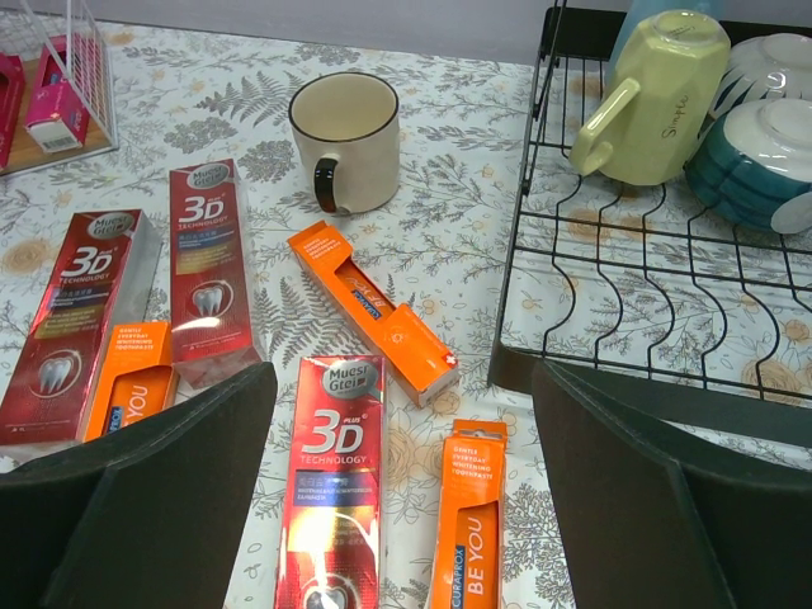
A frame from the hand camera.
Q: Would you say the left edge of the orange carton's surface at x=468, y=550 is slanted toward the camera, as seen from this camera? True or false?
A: True
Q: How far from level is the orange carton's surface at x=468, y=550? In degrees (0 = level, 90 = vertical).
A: 22°
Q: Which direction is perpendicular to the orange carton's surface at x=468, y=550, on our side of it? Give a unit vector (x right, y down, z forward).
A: [0.34, -0.50, -0.80]
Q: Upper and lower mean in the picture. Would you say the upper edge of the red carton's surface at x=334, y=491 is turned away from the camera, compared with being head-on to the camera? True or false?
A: True
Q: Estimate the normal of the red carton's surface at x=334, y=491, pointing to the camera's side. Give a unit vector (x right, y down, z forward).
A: [0.00, -0.56, -0.83]
